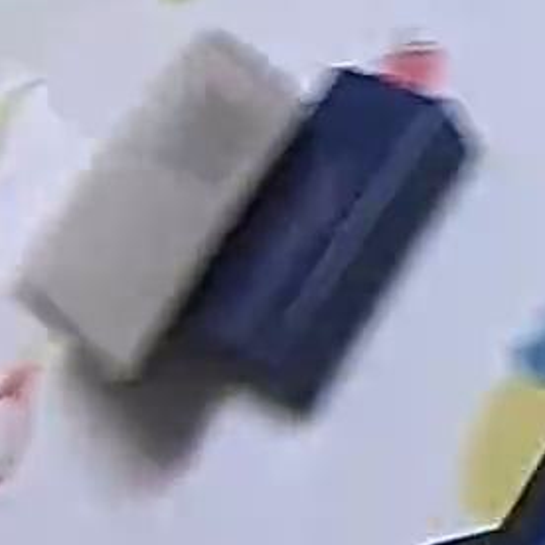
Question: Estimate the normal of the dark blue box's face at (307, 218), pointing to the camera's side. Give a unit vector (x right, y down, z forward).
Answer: x=-0.51, y=-0.50, z=-0.71

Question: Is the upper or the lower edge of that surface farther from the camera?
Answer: the upper edge

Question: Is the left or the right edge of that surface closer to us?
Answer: the right edge

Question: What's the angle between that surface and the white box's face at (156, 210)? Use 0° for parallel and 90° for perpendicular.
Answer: 54 degrees

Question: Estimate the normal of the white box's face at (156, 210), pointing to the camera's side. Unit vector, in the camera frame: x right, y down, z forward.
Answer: x=0.23, y=-0.03, z=-0.97

